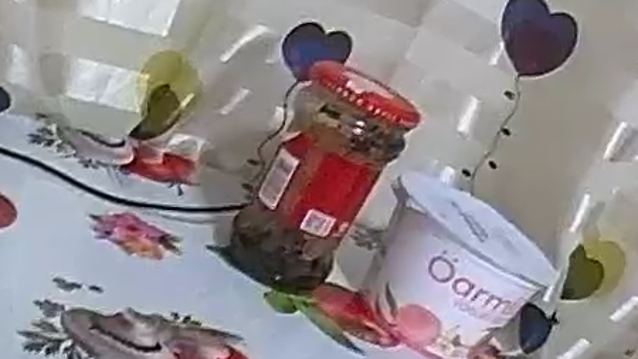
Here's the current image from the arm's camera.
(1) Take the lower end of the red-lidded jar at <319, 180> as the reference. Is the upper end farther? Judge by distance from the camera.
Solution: Nope.
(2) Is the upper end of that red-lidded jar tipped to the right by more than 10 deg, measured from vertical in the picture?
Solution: Yep.
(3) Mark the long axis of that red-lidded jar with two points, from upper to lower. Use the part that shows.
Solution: <371, 78> and <268, 284>
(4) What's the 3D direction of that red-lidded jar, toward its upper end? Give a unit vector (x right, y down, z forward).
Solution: x=0.42, y=-0.86, z=-0.29
